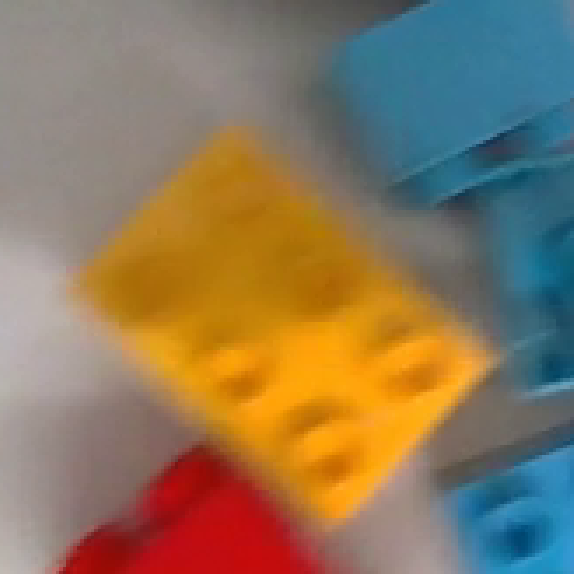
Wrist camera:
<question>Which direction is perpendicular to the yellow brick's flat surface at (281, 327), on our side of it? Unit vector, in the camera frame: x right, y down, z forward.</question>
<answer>(0.02, 0.03, -1.00)</answer>
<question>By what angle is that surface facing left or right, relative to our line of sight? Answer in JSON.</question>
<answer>{"direction": "right", "degrees": 1}</answer>
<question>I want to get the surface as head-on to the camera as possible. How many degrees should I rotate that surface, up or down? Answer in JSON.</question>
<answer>{"turn": "up", "degrees": 3}</answer>
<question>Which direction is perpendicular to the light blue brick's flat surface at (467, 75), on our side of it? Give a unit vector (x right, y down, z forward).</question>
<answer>(0.02, 0.02, -1.00)</answer>
